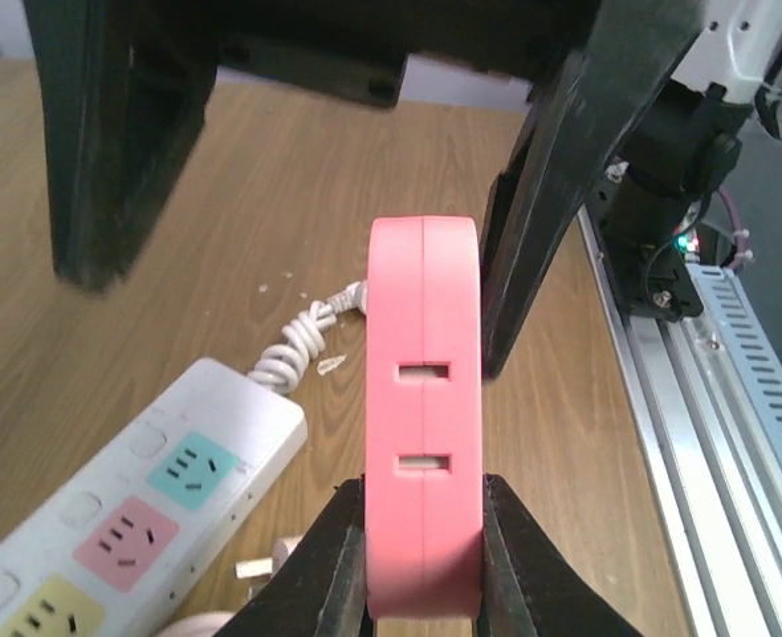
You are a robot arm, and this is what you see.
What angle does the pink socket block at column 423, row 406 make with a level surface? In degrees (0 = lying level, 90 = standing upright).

35°

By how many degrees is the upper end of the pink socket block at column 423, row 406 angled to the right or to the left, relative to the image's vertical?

0°

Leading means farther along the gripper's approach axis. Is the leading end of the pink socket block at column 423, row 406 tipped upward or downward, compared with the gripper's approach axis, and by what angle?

57° up

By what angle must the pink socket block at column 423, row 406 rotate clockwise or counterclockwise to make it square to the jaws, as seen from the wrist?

0°

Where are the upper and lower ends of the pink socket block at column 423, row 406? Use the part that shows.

column 422, row 216 and column 425, row 617

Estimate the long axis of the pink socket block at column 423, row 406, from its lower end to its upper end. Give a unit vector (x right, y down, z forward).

(0.00, -0.99, 0.13)

